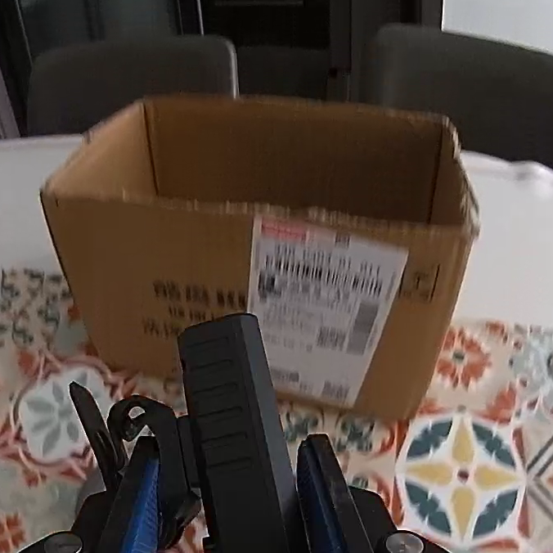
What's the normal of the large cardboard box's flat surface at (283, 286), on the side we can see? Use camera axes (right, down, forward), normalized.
[-0.23, 0.64, -0.74]
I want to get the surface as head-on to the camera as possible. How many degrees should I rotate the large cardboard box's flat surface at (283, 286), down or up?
Turn it 42 degrees up
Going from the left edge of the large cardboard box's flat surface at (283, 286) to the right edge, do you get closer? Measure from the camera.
Yep
